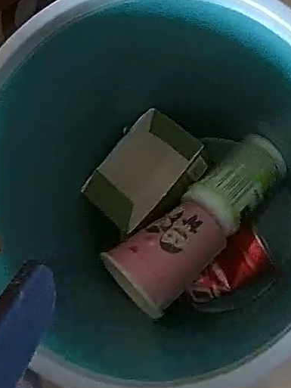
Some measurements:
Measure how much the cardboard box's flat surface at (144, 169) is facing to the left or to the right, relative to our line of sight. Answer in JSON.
{"direction": "left", "degrees": 8}
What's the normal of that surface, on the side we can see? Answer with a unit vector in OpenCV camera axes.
[-0.14, -0.16, -0.98]
